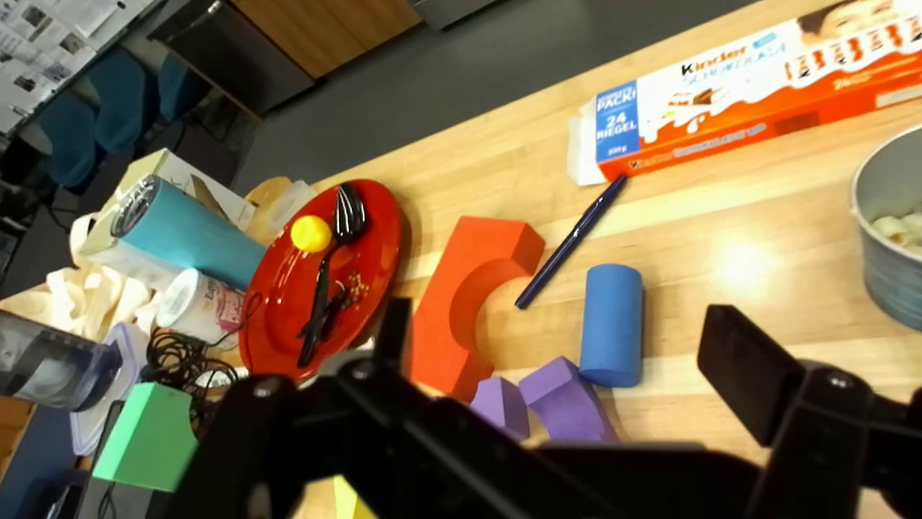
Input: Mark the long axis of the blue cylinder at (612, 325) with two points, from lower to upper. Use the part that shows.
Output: (611, 386) and (613, 264)
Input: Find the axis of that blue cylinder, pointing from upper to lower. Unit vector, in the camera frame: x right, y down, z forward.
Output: x=-0.15, y=0.87, z=-0.47
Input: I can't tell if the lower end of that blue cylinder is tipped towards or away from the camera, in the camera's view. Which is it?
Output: Towards
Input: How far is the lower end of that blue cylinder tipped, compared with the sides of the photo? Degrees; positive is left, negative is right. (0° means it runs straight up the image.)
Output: 1
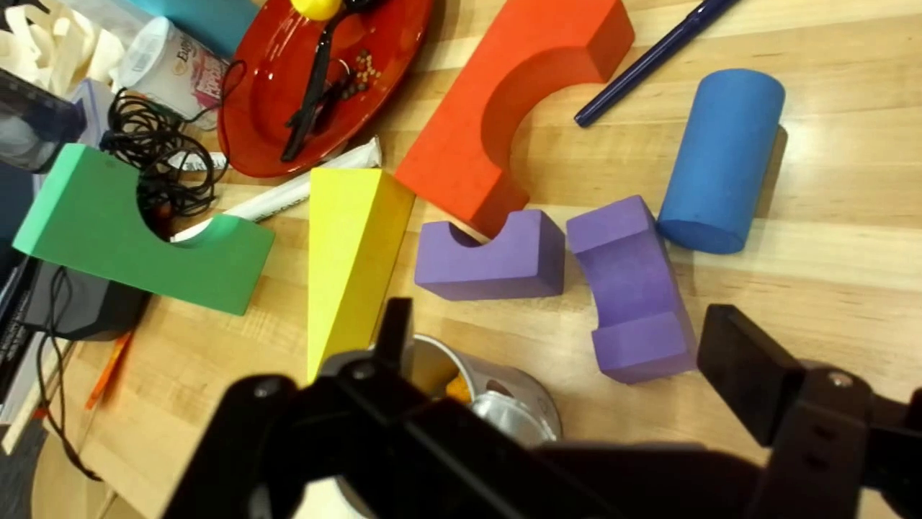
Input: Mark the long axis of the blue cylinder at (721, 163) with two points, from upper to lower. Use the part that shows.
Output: (748, 69) and (696, 250)
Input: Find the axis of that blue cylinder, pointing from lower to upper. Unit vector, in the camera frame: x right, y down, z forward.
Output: x=0.34, y=-0.93, z=0.16
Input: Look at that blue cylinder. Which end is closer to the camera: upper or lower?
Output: Lower
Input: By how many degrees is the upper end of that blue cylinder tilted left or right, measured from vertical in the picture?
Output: 16° right
